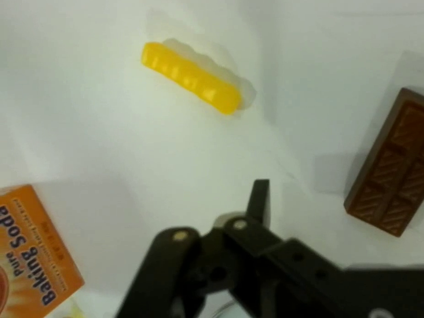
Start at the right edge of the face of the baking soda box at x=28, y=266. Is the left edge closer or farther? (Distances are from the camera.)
Closer

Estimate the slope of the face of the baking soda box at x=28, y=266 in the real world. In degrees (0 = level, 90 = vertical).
85 degrees

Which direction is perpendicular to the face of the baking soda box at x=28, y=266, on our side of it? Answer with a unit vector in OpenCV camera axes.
x=0.86, y=-0.18, z=-0.48

